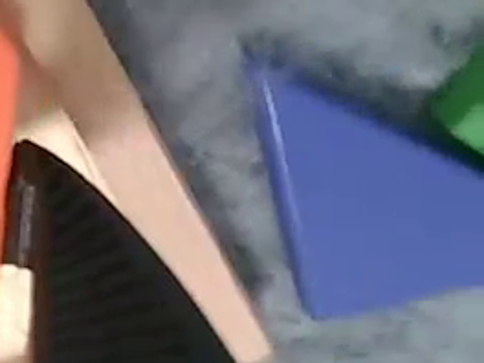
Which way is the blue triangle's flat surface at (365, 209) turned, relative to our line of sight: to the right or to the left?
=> Right
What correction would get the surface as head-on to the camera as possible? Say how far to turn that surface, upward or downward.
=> Turn it up by 36 degrees
